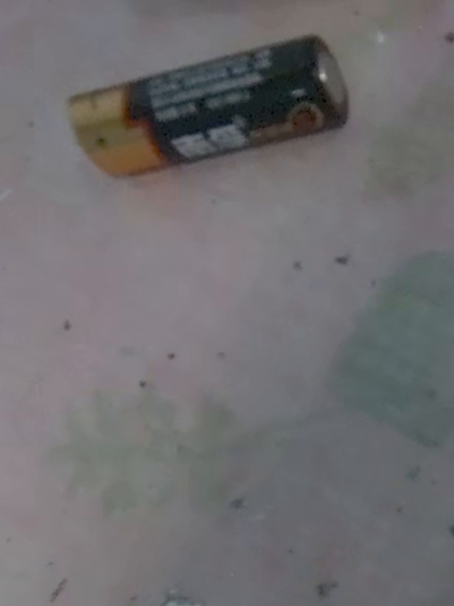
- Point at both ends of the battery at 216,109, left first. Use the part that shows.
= 79,142 and 342,79
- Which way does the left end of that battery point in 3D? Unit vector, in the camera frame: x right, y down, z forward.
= x=-0.82, y=0.26, z=0.51
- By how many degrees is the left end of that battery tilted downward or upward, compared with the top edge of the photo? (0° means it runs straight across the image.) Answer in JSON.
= {"direction": "down", "degrees": 14}
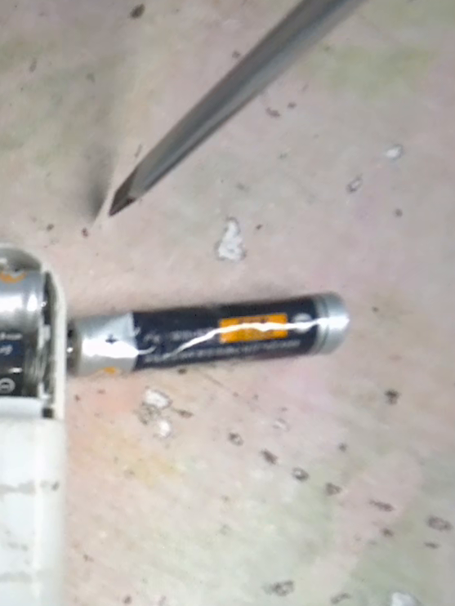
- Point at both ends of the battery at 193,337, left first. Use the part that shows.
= 69,349 and 348,322
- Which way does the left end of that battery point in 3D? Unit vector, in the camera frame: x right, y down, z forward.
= x=-0.84, y=0.03, z=-0.54
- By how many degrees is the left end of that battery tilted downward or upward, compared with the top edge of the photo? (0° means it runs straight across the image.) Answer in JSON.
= {"direction": "down", "degrees": 6}
